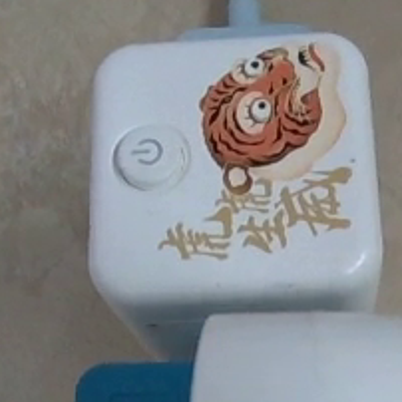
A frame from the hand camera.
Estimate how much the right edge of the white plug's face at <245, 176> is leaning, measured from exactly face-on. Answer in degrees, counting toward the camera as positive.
6

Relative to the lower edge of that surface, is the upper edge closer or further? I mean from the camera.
Further.

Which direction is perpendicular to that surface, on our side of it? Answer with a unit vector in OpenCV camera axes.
[-0.15, -0.42, -0.89]

